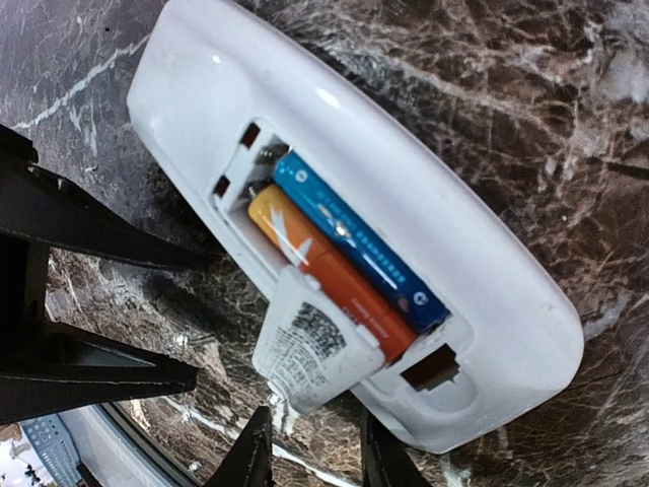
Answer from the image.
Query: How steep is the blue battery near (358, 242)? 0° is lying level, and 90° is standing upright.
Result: 0 degrees.
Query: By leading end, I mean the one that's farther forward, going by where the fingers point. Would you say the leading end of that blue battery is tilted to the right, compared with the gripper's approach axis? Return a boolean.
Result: False
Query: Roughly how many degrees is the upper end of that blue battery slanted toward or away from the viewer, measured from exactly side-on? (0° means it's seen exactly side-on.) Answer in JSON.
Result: {"direction": "away", "degrees": 8}
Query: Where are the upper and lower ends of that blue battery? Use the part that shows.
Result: (278, 161) and (437, 325)
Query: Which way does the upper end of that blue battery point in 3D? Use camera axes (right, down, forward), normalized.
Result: (-0.68, -0.71, 0.19)
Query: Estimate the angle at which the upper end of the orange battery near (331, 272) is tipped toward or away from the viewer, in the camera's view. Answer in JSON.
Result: {"direction": "away", "degrees": 13}
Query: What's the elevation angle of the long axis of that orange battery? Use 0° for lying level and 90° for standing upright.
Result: 4 degrees.
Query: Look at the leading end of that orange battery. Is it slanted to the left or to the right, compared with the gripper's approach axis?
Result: Left.
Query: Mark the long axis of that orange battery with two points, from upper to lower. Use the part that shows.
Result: (256, 195) and (407, 348)
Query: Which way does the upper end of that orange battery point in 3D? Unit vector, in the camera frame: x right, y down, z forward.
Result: (-0.68, -0.67, 0.28)
